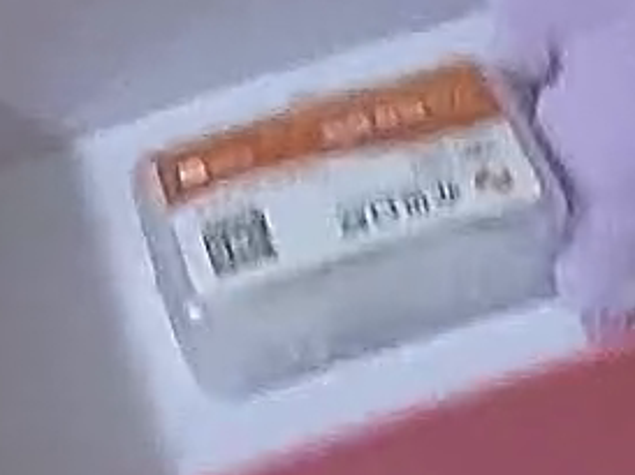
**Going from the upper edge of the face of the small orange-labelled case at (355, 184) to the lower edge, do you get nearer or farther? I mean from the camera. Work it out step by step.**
Normal (right, down, forward): x=-0.11, y=-0.66, z=-0.74
Result: Nearer.

